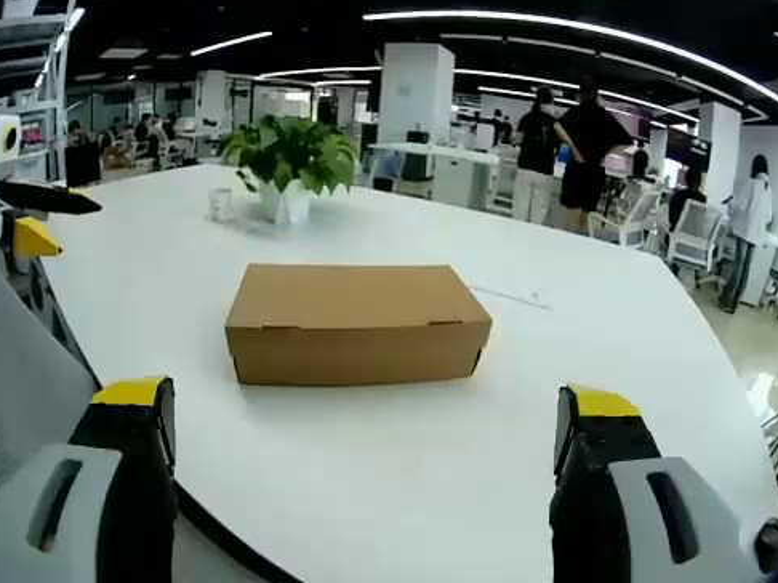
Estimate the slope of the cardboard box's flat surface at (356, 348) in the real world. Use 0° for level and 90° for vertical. 89 degrees
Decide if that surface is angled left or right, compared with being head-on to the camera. Right
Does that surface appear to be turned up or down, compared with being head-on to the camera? Down
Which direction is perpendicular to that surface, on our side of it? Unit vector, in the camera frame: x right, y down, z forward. [0.20, 0.50, -0.84]
